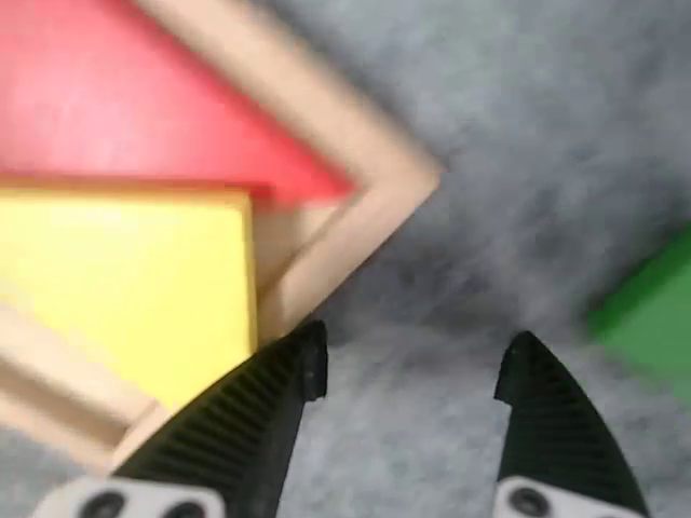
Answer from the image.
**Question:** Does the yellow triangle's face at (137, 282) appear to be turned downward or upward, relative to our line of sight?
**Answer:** down

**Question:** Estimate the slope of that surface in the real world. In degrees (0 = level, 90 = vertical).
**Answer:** 0 deg

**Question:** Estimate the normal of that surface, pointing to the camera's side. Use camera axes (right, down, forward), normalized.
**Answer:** (-0.02, 0.44, -0.90)

